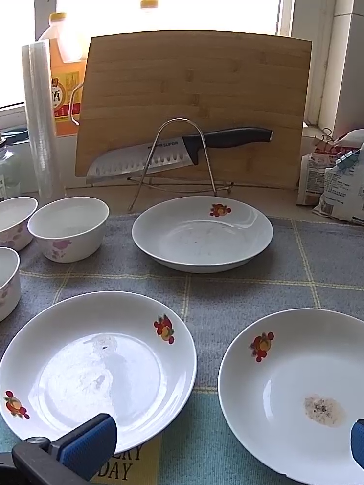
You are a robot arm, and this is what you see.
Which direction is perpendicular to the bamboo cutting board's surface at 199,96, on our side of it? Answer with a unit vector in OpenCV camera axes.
(-0.18, 0.17, -0.97)

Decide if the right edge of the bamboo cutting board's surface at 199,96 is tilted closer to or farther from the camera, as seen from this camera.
Closer to the camera

